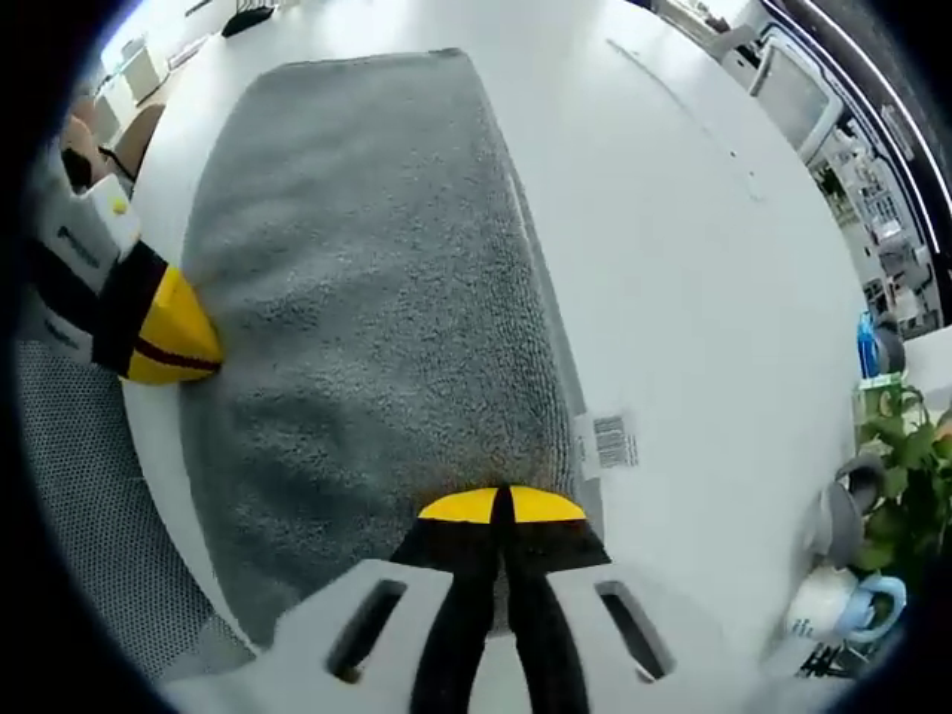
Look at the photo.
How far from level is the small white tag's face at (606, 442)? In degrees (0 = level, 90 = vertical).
3 degrees
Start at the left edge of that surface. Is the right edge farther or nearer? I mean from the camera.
Farther
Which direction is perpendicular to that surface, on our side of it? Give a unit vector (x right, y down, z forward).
(0.20, -0.17, -0.96)
